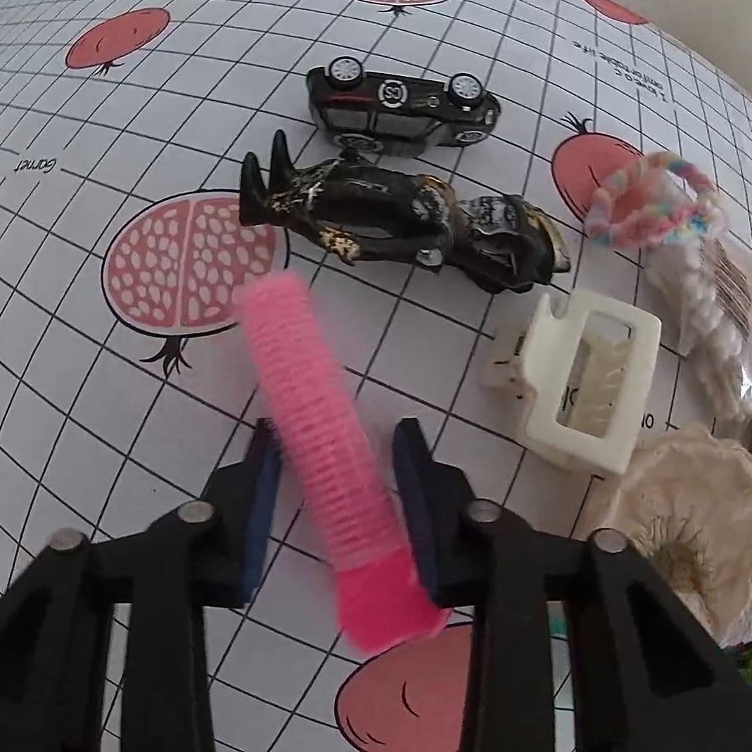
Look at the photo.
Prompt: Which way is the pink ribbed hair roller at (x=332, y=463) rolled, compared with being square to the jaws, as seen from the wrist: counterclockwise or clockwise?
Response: counterclockwise

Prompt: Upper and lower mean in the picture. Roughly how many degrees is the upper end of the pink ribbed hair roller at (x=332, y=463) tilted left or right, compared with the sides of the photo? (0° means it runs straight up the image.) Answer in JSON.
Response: {"direction": "left", "degrees": 21}

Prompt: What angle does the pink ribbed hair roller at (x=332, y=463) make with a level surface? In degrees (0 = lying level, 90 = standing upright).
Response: 1 degree

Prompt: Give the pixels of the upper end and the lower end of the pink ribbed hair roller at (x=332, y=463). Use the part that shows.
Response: (x=263, y=276) and (x=408, y=644)

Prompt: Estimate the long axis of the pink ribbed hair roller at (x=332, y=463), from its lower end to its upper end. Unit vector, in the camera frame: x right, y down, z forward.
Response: [-0.38, -0.91, 0.16]

